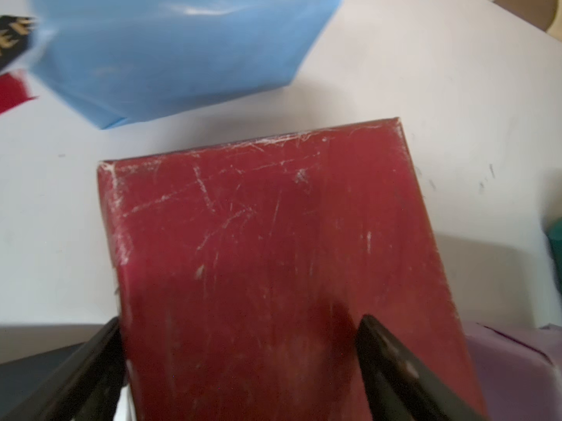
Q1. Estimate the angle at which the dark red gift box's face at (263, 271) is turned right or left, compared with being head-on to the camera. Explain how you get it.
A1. Normal (right, down, forward): x=0.40, y=-0.04, z=-0.91
Result: 20 degrees right

